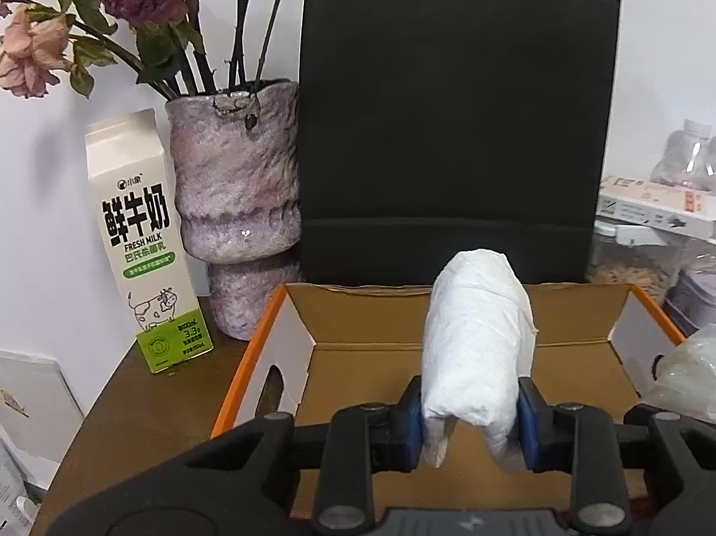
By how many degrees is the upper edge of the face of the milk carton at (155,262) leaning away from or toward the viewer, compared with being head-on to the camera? 19° toward the viewer
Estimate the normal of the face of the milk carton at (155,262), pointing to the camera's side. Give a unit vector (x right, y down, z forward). [0.52, 0.34, -0.78]
